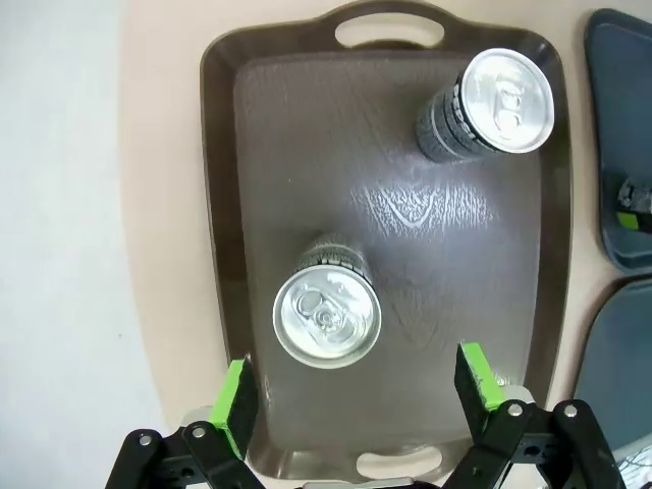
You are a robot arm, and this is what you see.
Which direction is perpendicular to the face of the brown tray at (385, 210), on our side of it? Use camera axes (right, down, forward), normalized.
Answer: (-0.02, 0.18, -0.98)
